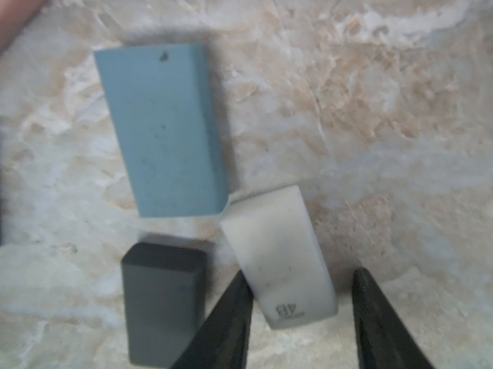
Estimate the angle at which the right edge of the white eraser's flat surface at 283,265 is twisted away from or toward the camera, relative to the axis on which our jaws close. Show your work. Normal (right, down, forward): (-0.18, 0.44, -0.88)
Line between the fingertips: (0.98, 0.03, -0.21)
Result: 1 deg away
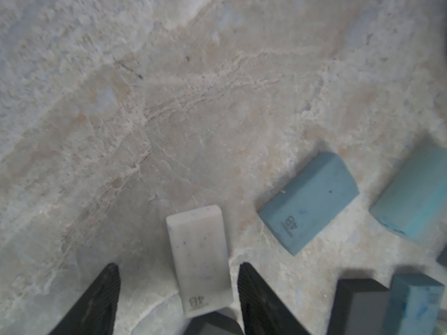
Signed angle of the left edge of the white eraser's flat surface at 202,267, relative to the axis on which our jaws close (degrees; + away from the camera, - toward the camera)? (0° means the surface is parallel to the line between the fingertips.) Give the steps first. Normal (right, down, forward): (0.34, 0.23, -0.91)
Line between the fingertips: (0.98, -0.01, 0.20)
Result: -8
